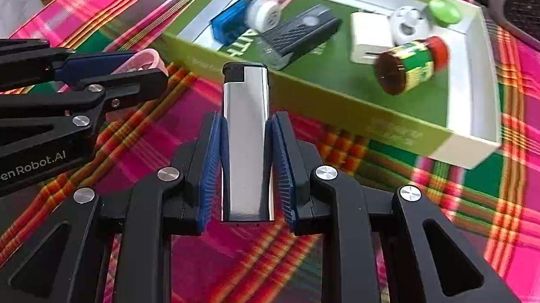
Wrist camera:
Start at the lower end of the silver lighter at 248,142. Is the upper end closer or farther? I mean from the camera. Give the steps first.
Ends: upper 246,62; lower 249,222
Axis, lower to upper (right, down, forward): (-0.05, -0.96, 0.28)
Result: Farther.
